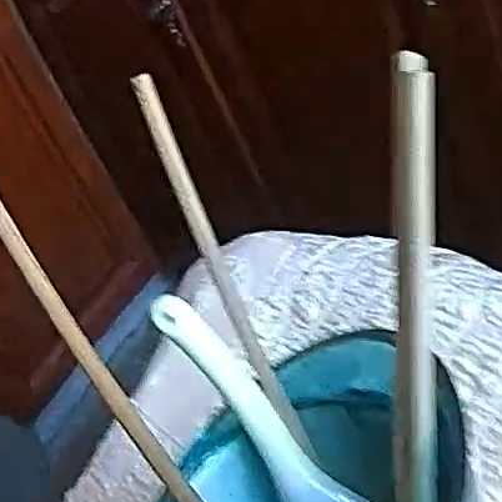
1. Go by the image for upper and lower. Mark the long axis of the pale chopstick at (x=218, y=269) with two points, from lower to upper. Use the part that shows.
(x=308, y=461) and (x=139, y=74)
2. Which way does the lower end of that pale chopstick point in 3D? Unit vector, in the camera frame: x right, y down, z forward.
(0.39, 0.90, 0.17)
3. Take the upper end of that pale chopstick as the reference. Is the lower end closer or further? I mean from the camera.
Further
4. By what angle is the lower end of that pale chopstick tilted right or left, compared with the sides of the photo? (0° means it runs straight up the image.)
24° right
